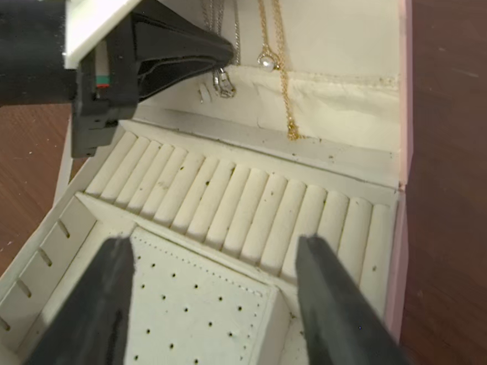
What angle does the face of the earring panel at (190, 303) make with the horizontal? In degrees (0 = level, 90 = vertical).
1 degree
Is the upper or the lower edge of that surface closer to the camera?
the lower edge
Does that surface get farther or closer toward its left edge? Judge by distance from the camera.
farther
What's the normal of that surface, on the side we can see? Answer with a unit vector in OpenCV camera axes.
x=-0.23, y=-0.51, z=-0.83
